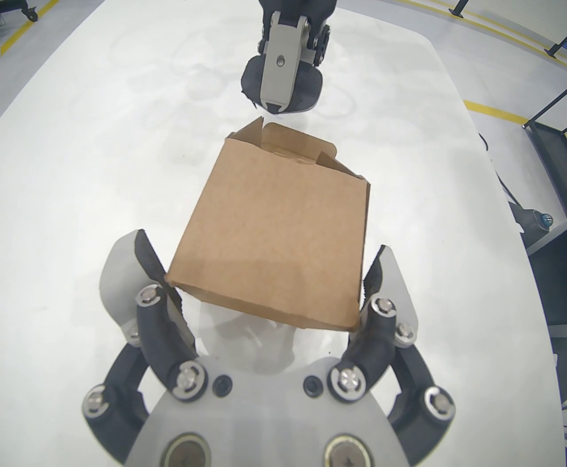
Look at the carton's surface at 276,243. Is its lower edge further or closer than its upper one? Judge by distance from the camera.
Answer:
Closer
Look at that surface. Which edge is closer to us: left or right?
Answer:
The left edge
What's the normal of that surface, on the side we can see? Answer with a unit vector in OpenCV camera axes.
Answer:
(0.19, -0.37, -0.91)
